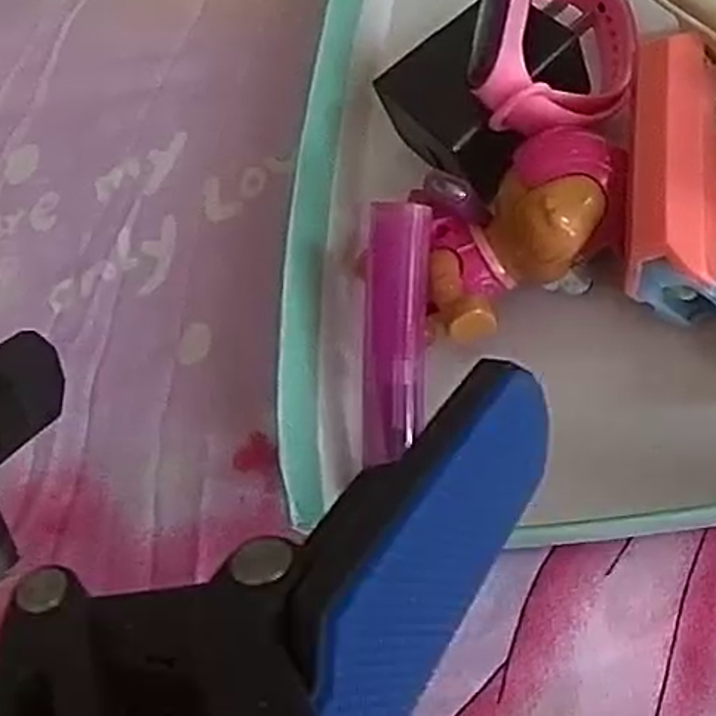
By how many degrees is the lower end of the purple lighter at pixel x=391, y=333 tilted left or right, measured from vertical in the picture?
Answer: Left by 2°.
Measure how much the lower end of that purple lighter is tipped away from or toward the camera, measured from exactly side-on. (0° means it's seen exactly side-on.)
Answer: Away from the camera by 4°.
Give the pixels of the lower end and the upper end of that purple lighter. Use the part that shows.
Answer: x=391, y=468 and x=399, y=198
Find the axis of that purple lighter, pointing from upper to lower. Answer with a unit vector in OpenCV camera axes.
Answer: [-0.06, 0.99, 0.09]
